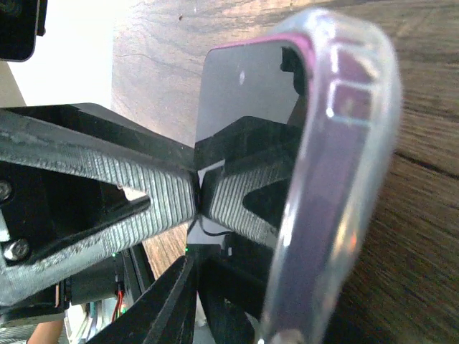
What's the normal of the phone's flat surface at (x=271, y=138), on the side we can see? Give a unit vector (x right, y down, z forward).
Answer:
[-0.79, -0.11, -0.60]
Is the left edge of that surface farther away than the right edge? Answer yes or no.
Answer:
Yes.
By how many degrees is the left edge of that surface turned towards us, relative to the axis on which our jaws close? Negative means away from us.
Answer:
-52
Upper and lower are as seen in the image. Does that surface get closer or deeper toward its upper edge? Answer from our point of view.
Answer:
Deeper.
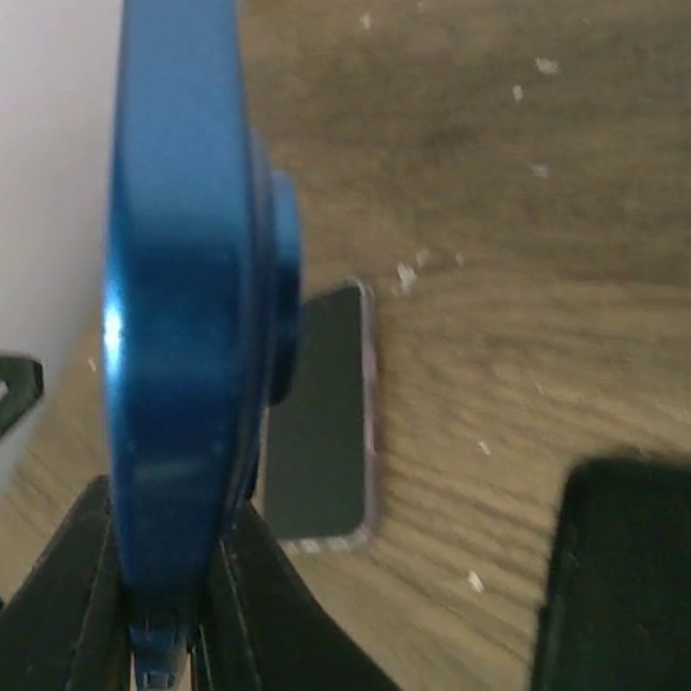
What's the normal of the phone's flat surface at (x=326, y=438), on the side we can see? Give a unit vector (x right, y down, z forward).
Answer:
[-0.60, -0.37, -0.71]
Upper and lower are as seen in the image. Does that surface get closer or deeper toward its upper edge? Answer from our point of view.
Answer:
Deeper.
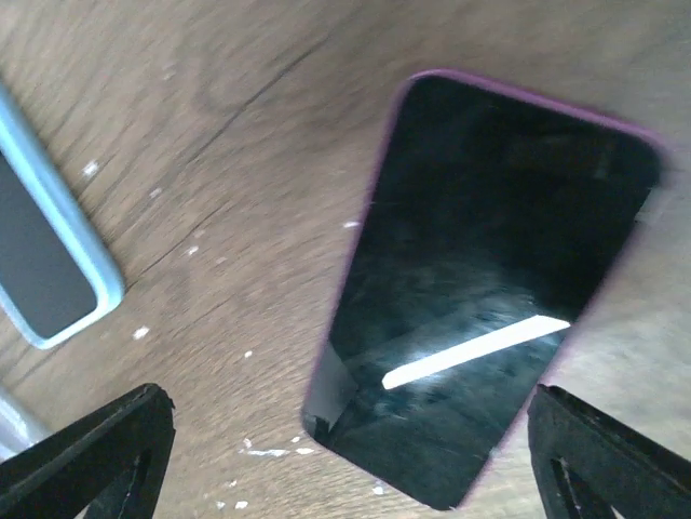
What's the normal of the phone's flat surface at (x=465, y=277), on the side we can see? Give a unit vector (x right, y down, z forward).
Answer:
[-0.36, 0.33, -0.87]
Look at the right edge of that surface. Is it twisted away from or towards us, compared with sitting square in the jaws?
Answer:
Towards.
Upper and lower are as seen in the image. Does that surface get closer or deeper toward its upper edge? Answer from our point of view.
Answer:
Closer.
